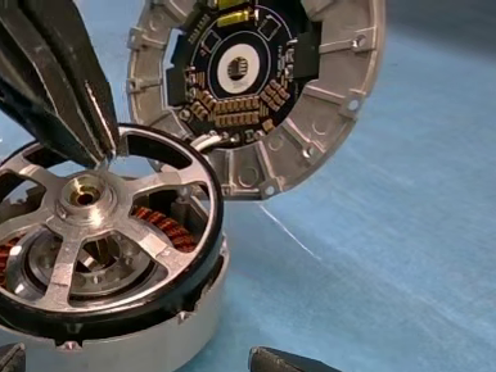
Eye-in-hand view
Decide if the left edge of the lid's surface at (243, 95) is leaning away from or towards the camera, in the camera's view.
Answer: away
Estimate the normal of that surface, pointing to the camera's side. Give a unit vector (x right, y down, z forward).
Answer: [-0.46, 0.10, -0.88]
